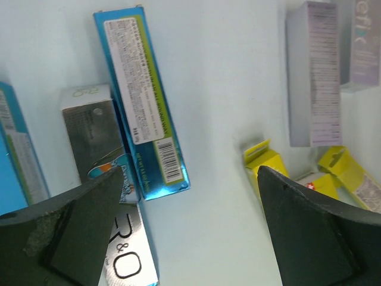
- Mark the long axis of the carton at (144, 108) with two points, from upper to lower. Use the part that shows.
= (117, 9) and (168, 195)
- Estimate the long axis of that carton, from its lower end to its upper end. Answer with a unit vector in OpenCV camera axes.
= x=-0.26, y=-0.96, z=-0.06
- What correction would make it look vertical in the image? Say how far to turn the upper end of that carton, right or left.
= turn it right by 15°
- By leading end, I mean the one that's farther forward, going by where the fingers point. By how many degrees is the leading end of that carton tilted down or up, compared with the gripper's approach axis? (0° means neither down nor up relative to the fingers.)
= up by 44°
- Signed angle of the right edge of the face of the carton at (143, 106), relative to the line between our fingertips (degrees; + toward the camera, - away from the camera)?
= -12
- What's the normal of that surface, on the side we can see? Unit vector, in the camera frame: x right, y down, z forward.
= x=0.20, y=0.00, z=-0.98
